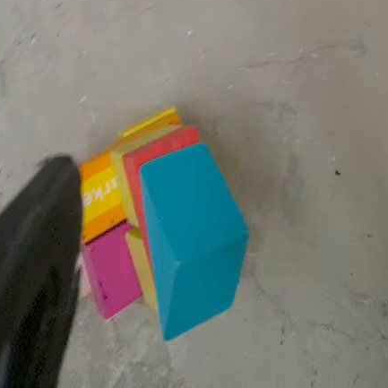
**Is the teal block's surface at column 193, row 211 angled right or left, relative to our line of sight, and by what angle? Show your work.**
Normal (right, down, forward): x=0.08, y=-0.58, z=-0.81
Result: Right by 6°

